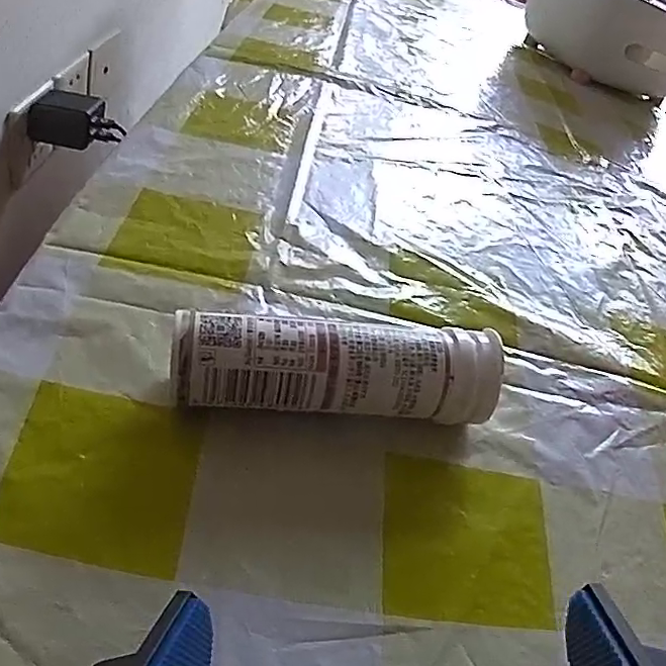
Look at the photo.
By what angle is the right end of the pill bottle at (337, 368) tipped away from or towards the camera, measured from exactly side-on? away by 14°
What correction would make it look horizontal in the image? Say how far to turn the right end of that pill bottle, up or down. turn it up by 4°
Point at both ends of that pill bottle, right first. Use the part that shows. (501, 381) and (172, 359)
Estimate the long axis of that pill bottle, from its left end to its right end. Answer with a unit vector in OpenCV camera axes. x=0.97, y=0.08, z=0.22
